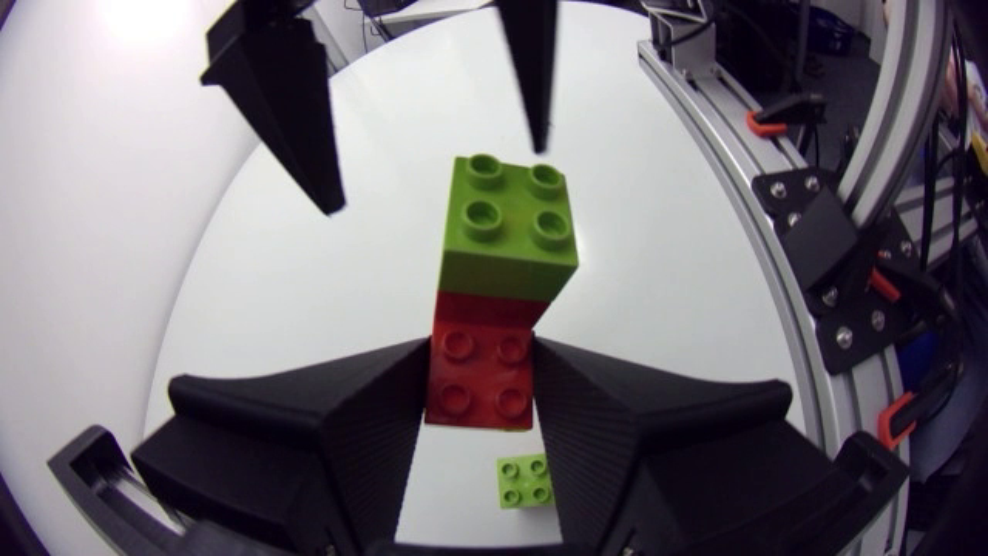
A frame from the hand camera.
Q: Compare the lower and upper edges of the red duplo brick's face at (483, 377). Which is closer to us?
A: lower
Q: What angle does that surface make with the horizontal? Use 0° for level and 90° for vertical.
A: 25°
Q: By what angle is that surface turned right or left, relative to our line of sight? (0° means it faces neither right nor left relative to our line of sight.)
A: right by 7°
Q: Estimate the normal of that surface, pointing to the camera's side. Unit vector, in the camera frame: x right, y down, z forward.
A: (0.14, -0.47, -0.87)
